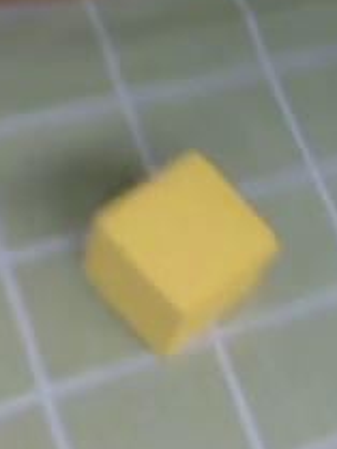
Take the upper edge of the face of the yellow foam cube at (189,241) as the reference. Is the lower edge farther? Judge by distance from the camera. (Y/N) N
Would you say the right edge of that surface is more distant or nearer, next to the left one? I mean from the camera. More distant.
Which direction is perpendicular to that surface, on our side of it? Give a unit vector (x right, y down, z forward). (0.13, -0.42, -0.90)
